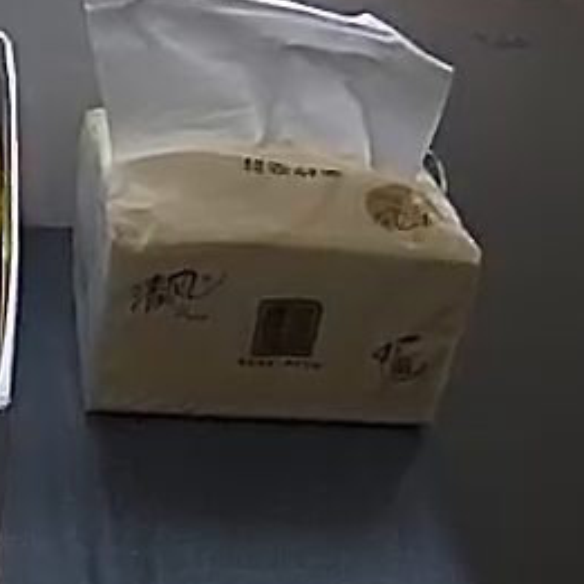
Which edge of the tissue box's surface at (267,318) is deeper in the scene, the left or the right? right
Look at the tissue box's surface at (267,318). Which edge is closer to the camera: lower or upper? upper
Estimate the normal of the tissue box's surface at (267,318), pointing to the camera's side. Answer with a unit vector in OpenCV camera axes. (0.20, 0.55, -0.81)
